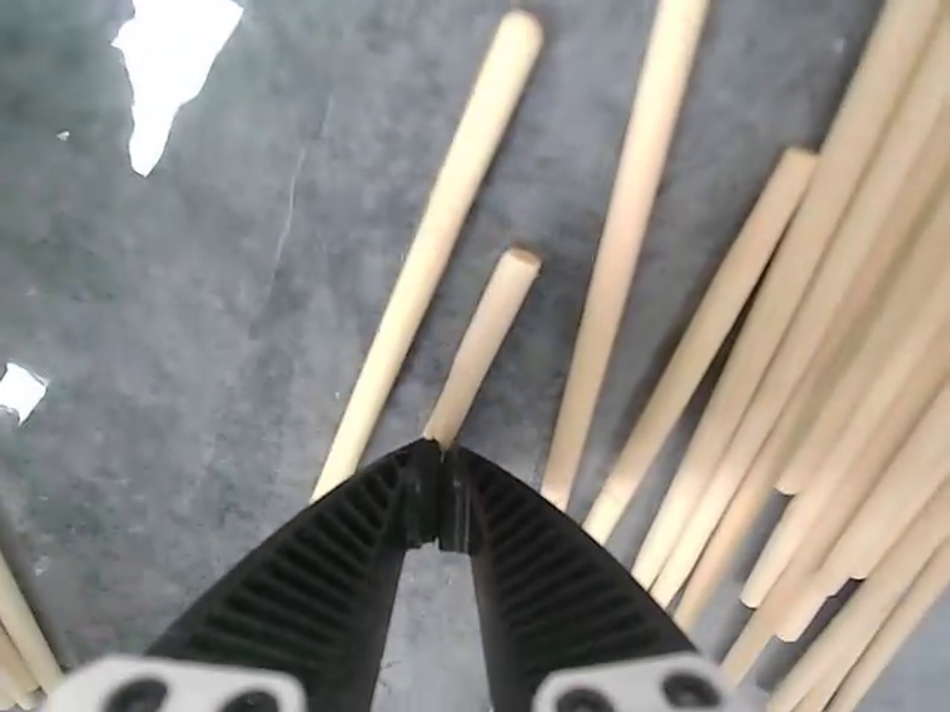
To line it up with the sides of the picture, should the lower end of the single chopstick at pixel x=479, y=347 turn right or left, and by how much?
Turn it 25 degrees right
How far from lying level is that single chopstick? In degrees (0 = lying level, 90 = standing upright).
3 degrees
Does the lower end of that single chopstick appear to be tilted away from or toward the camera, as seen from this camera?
Away
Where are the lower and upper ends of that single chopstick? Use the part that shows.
x=433, y=444 and x=525, y=249
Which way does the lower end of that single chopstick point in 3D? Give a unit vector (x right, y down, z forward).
[-0.34, 0.72, 0.61]
